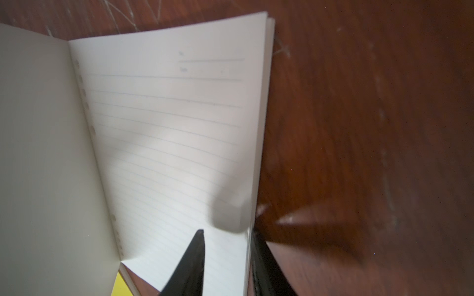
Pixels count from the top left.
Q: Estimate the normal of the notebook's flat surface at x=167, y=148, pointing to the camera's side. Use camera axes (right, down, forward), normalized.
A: (-0.37, 0.31, -0.87)
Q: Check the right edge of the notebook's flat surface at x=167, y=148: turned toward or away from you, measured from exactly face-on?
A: toward
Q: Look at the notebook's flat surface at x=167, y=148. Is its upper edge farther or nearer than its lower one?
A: nearer
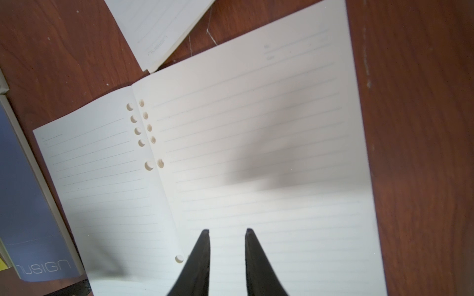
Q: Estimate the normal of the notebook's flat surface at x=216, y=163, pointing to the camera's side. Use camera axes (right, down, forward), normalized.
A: (-0.22, 0.22, -0.95)
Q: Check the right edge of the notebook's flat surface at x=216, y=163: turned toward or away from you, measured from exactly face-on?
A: toward
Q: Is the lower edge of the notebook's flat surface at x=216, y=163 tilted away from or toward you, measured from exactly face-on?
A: away
